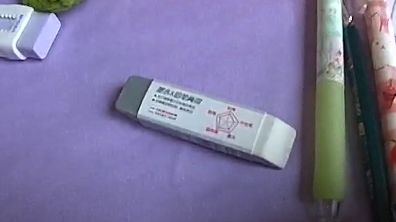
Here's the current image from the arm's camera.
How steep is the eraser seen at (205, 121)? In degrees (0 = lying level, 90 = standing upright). 2 degrees
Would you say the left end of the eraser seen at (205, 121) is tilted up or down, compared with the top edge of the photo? Up
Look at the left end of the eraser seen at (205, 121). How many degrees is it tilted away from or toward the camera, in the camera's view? 16 degrees away from the camera
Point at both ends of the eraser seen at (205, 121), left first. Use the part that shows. (118, 91) and (291, 151)
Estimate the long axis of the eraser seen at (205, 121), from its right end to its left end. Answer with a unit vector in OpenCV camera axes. [-0.91, -0.31, 0.28]
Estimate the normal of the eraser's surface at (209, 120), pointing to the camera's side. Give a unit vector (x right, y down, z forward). [-0.17, -0.34, -0.92]
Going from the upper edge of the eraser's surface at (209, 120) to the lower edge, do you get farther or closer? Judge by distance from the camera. Closer
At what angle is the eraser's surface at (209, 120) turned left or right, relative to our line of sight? 9 degrees left
